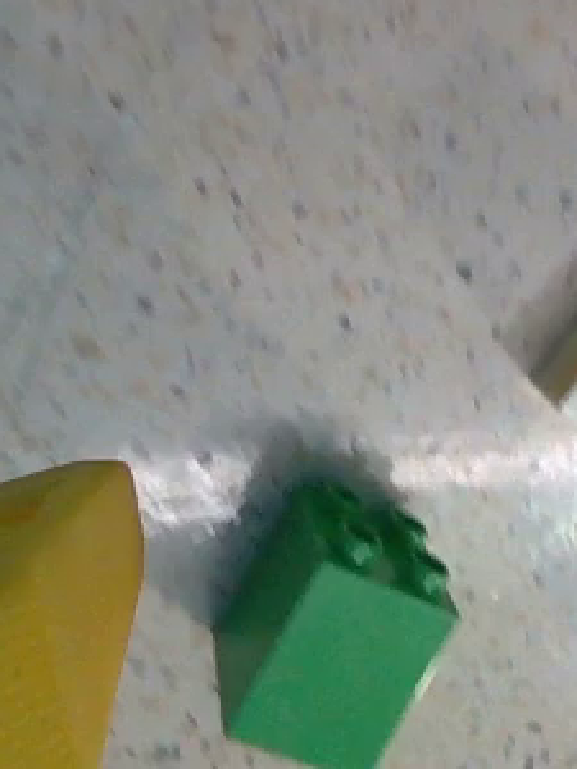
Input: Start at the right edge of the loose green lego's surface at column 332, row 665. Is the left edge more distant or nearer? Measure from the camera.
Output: nearer
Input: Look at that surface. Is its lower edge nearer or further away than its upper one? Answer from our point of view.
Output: further away
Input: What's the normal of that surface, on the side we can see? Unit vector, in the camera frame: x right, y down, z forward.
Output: [0.12, 0.37, -0.92]
